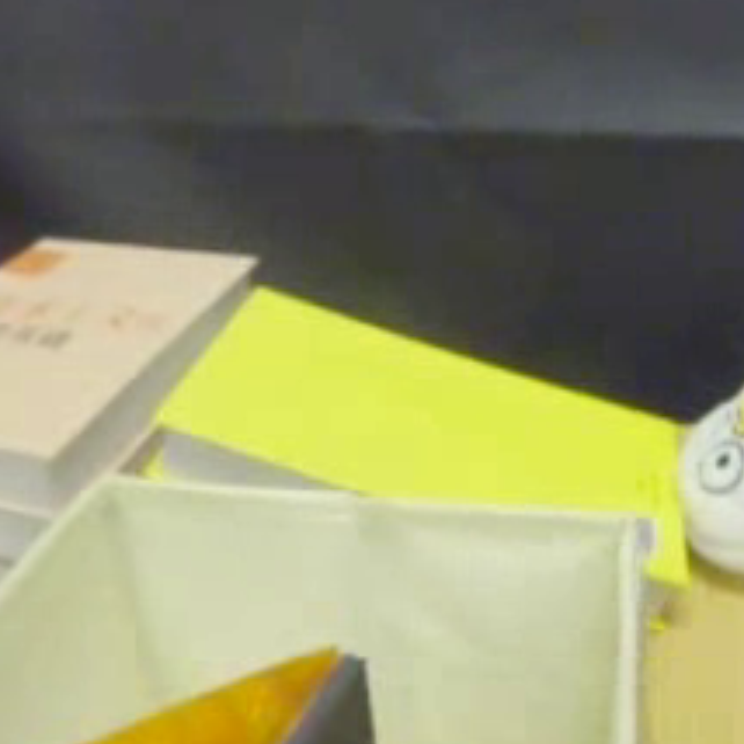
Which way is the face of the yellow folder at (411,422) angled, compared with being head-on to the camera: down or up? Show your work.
Normal (right, down, forward): x=0.24, y=-0.82, z=-0.52
Result: up
